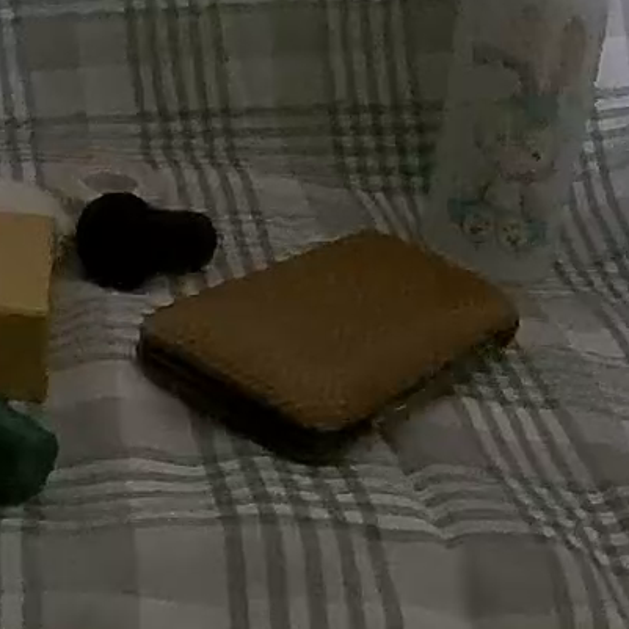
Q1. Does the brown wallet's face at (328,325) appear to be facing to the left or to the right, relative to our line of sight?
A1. right

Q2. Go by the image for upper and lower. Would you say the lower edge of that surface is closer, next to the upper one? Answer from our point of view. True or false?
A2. true

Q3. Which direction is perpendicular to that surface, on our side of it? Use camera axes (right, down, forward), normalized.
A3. x=0.20, y=-0.86, z=-0.47

